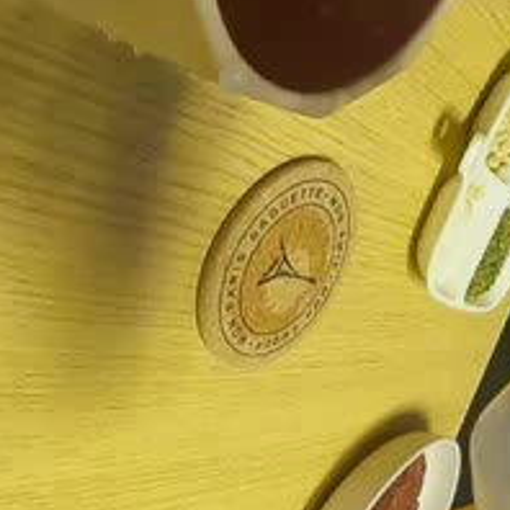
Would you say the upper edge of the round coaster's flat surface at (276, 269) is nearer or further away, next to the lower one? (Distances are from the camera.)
Nearer
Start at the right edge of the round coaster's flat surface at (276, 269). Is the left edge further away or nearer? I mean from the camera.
Nearer
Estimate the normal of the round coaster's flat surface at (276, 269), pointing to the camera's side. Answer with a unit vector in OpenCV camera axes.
(0.76, 0.31, -0.57)
